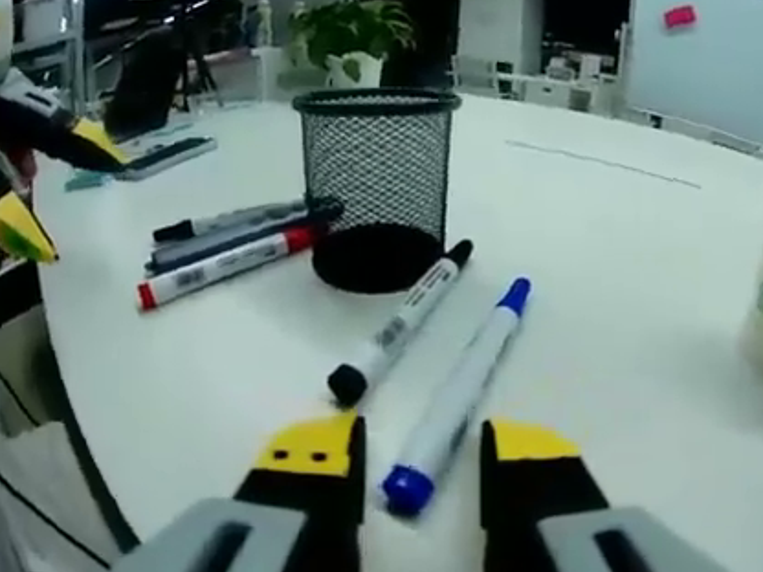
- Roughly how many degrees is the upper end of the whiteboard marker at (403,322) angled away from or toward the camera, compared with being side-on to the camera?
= 46° away
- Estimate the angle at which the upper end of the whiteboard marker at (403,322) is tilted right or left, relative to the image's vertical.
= 39° right
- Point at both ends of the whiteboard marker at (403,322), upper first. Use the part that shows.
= (468,240) and (338,402)
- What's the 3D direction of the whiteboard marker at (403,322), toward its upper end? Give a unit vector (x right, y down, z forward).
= x=0.51, y=-0.51, z=0.70
